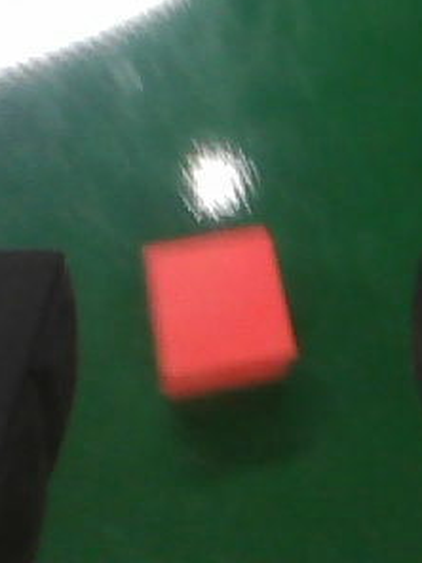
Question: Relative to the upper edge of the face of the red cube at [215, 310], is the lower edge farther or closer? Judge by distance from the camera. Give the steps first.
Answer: Normal (right, down, forward): x=-0.02, y=-0.32, z=-0.95
Result: closer

